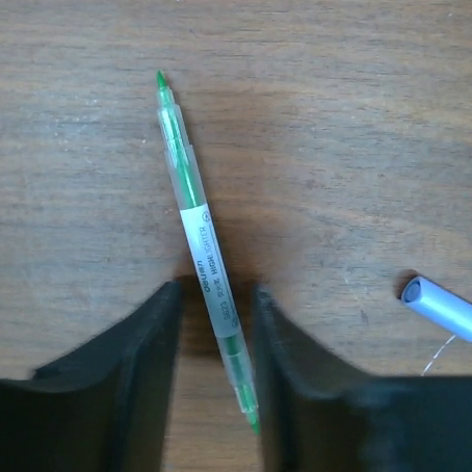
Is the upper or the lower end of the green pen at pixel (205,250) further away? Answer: Lower
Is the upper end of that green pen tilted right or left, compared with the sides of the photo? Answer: Left
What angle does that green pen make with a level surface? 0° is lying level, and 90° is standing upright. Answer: 1 degree
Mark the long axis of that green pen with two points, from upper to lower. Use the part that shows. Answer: (157,72) and (255,433)
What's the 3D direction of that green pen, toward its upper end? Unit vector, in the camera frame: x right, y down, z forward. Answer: [-0.24, -0.95, -0.19]
